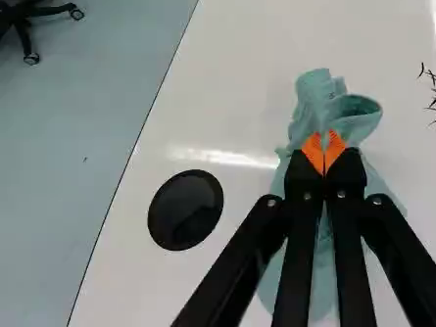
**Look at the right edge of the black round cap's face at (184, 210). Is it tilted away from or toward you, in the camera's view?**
Toward me.

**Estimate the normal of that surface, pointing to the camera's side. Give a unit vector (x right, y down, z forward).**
(-0.39, -0.24, -0.89)

